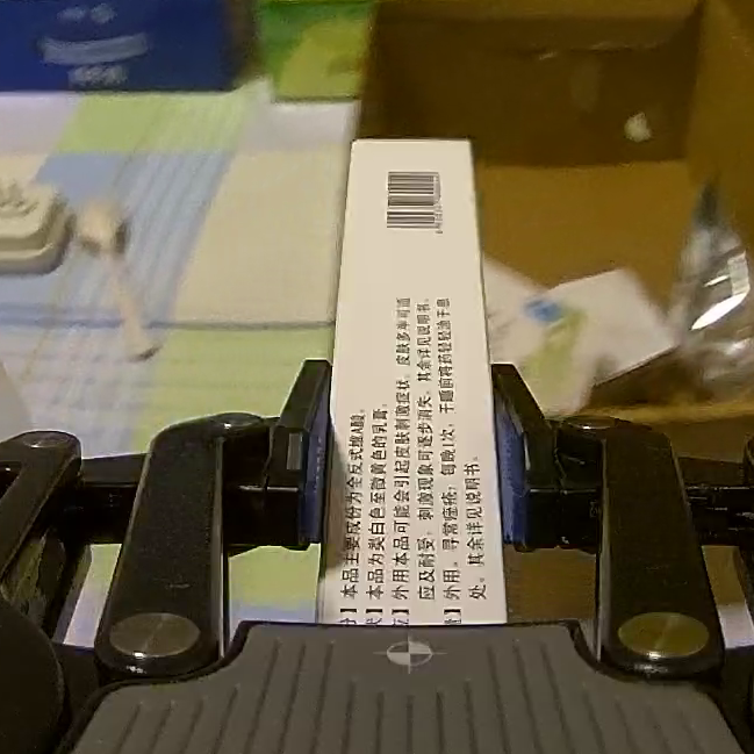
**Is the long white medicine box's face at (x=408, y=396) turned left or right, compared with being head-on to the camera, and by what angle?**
2° left

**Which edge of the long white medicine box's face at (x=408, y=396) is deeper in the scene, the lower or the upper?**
Upper

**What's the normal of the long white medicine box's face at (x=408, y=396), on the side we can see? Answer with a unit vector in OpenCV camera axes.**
x=-0.05, y=-0.59, z=-0.81

